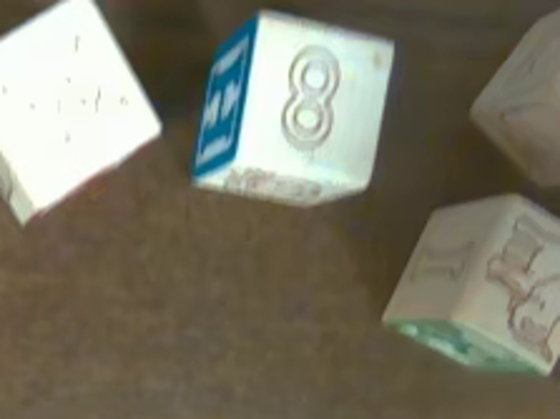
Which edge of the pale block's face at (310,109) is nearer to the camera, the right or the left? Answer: Left.
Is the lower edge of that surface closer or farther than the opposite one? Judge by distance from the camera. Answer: Closer.
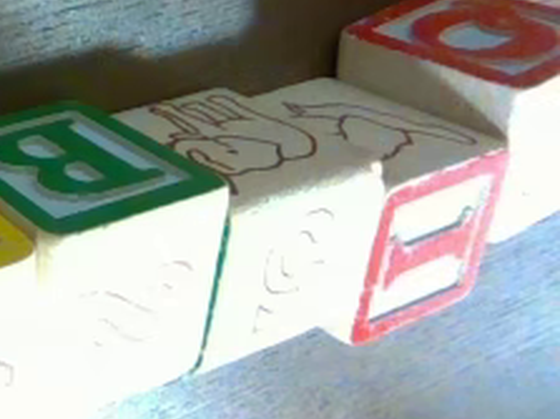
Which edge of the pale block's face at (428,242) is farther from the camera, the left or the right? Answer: Right.
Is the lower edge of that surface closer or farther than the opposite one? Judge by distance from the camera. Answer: Farther.
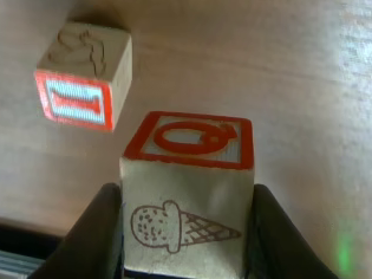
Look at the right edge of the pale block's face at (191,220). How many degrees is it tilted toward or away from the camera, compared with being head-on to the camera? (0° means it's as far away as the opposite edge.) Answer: 5 degrees toward.
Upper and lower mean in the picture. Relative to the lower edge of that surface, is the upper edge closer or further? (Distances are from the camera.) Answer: Closer.
